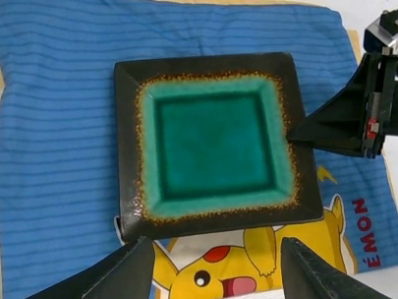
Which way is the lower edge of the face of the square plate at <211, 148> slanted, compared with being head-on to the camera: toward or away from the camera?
toward

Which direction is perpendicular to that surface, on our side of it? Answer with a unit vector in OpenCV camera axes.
[0.02, -0.38, -0.93]

